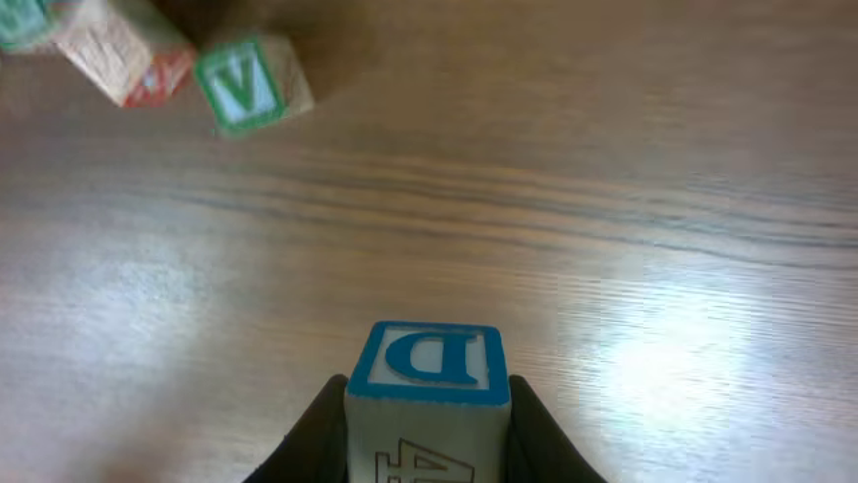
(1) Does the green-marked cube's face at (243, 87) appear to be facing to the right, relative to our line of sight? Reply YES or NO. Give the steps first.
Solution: Normal (right, down, forward): x=-0.11, y=0.38, z=-0.92
Result: NO
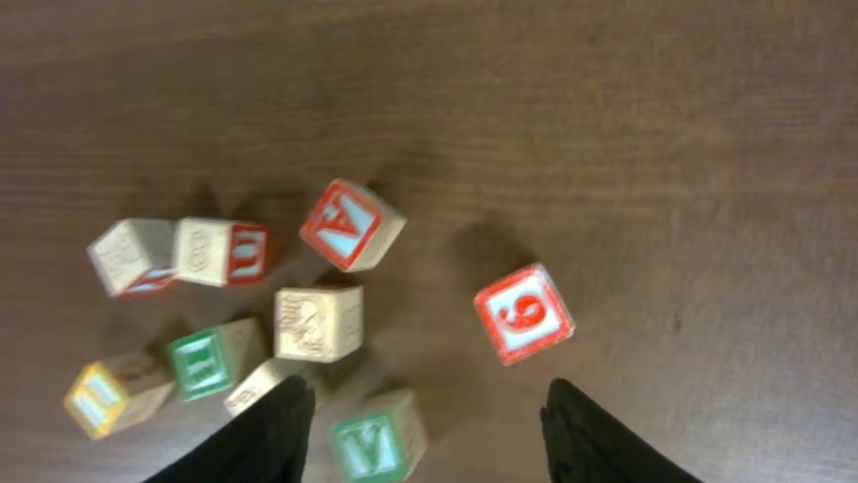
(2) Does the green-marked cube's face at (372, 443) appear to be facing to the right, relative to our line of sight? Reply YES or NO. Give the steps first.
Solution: Normal (right, down, forward): x=-0.25, y=-0.01, z=-0.97
Result: NO
